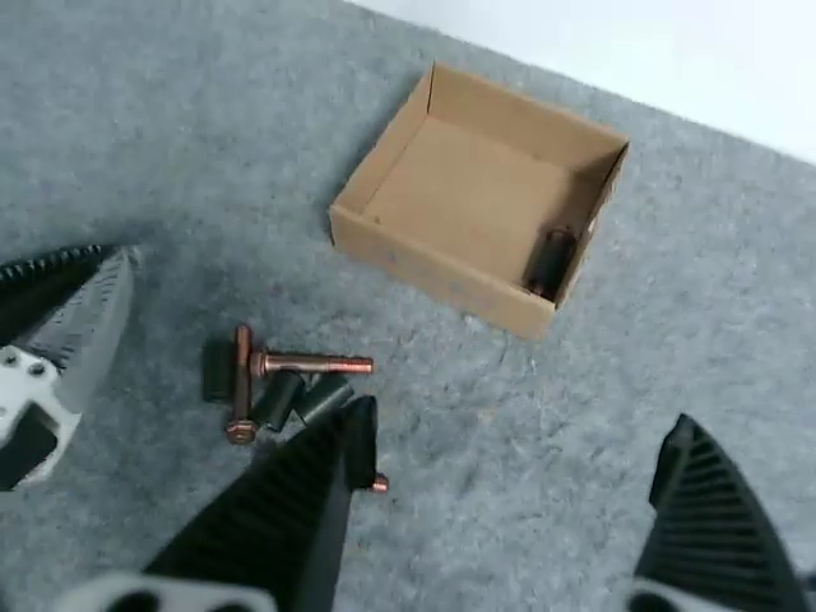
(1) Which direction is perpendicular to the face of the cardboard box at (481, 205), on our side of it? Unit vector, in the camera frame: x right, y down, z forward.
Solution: x=0.04, y=-0.42, z=-0.90
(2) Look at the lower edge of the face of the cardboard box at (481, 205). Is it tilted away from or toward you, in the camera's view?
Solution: Toward
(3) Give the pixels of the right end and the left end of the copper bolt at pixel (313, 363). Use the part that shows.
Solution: (374, 365) and (250, 361)
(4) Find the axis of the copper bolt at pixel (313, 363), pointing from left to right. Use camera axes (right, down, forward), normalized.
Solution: x=0.99, y=0.05, z=0.09
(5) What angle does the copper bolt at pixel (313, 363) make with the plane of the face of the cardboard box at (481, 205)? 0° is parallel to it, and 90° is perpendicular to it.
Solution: 3 deg
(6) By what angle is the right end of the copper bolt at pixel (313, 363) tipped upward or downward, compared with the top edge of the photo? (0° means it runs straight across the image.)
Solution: Down by 2 deg
